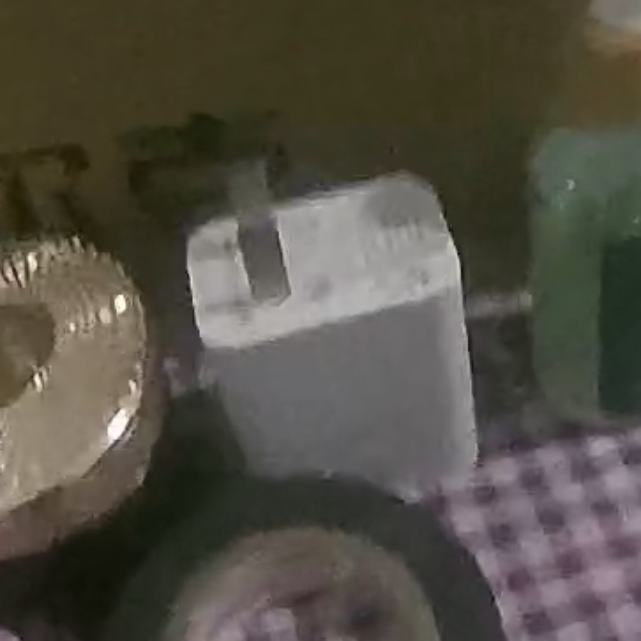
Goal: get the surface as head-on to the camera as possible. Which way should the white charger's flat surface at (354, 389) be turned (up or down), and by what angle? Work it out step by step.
Normal (right, down, forward): x=0.16, y=0.69, z=-0.70
Result: turn it up by 47°

